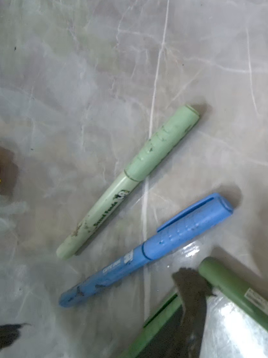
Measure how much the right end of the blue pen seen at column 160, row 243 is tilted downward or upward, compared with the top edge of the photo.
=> Upward by 33°
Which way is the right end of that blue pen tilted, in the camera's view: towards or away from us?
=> Towards us
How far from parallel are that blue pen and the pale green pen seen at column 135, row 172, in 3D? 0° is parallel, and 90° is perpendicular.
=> 12°
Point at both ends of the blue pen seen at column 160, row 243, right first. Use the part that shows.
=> column 228, row 199 and column 61, row 307
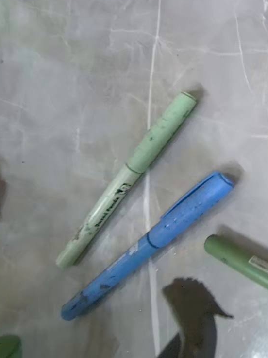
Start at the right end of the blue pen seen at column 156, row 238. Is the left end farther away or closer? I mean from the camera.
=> Farther away
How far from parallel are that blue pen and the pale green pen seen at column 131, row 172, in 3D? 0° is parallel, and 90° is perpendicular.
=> 11°
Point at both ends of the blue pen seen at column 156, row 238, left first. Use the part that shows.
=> column 64, row 320 and column 227, row 175
